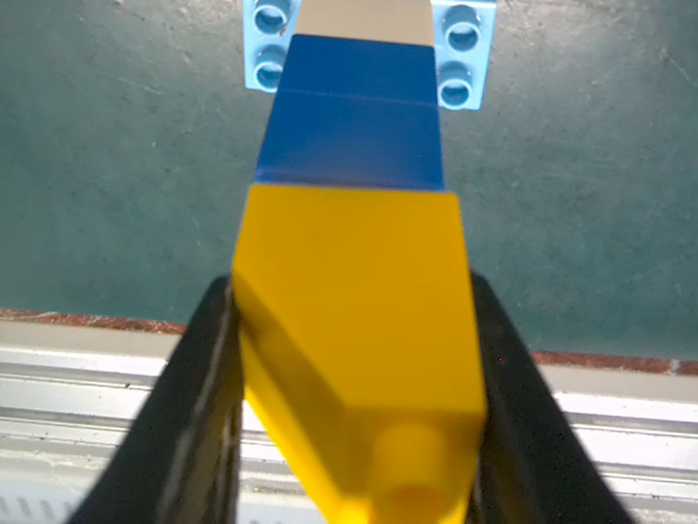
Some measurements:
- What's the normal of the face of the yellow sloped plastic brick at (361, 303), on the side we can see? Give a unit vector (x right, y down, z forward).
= [-0.01, -0.56, -0.83]
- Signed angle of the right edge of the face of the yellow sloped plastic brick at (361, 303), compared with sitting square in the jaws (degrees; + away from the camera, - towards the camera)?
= -2
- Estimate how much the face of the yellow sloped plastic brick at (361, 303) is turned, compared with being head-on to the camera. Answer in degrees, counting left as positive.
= 0
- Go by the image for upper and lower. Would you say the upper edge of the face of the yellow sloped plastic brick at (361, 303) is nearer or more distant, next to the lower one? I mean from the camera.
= More distant.
